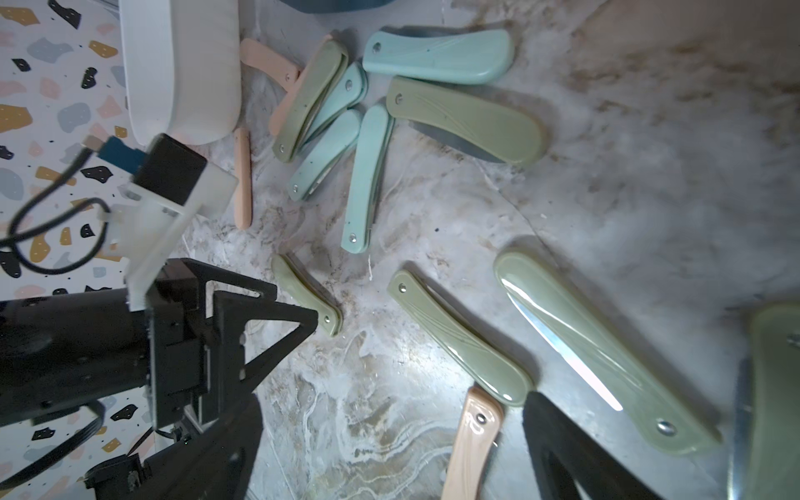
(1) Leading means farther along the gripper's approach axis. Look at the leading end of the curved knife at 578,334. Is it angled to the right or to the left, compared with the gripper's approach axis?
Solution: left
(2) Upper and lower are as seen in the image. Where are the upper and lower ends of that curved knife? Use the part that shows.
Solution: 501,253 and 697,457
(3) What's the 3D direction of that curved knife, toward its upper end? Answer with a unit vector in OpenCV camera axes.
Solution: x=-0.62, y=-0.71, z=0.33
